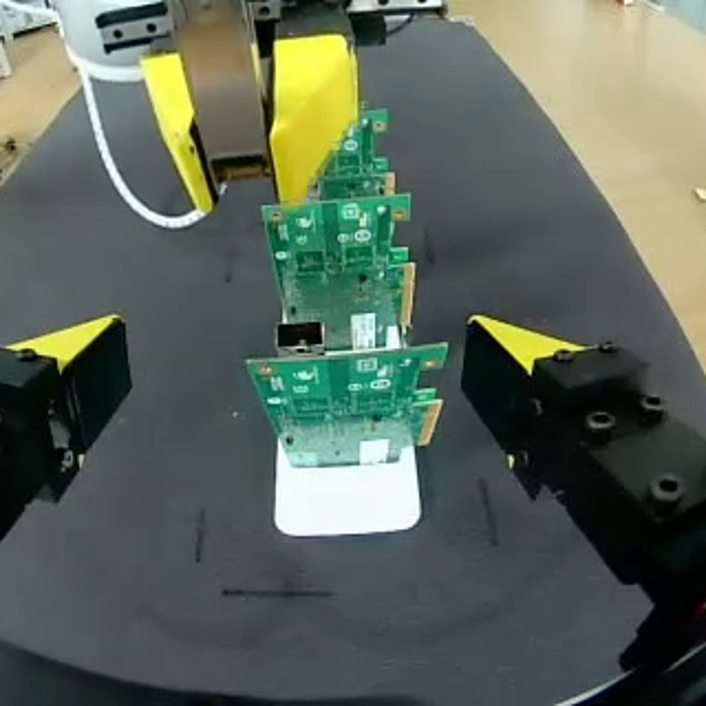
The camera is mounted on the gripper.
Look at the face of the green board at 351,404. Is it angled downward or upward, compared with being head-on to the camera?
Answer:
Down
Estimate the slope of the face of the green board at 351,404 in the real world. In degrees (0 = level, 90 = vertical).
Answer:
90 degrees
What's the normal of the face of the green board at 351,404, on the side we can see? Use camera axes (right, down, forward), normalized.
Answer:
x=0.06, y=0.85, z=-0.52
